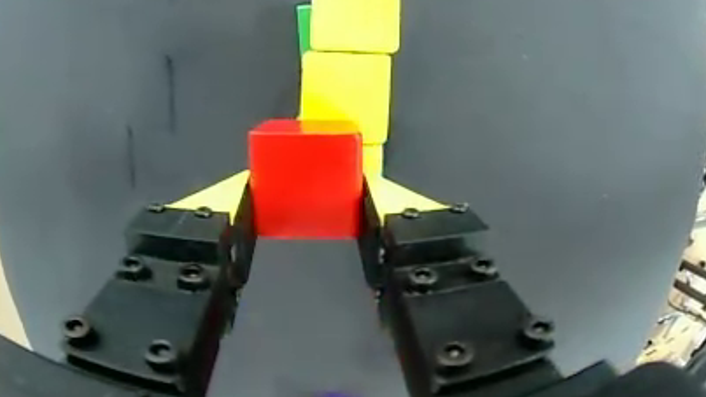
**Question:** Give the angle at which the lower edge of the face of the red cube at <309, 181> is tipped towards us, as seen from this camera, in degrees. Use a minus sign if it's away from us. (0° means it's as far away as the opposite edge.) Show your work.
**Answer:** Normal (right, down, forward): x=0.08, y=0.12, z=-0.99
Result: -4

